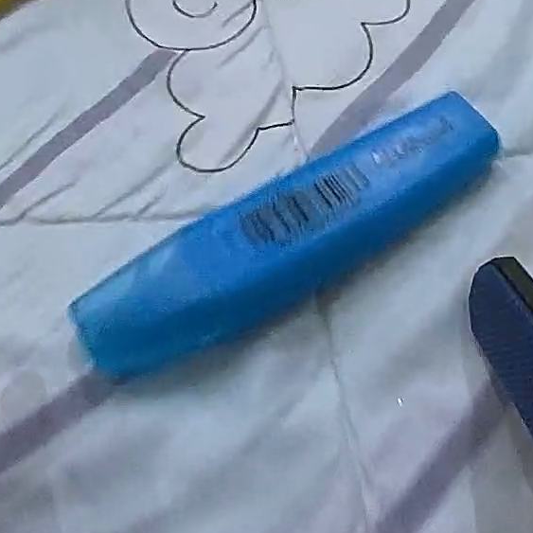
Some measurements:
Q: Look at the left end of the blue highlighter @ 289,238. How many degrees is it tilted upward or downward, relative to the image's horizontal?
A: 32 degrees down
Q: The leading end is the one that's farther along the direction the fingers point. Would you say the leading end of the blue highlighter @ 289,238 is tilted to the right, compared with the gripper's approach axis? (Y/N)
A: Y
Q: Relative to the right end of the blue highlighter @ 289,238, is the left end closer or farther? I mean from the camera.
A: closer
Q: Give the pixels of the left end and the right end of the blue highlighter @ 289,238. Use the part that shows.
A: 87,352 and 482,109
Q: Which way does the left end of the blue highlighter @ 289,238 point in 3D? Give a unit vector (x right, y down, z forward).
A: x=-0.84, y=0.52, z=-0.16
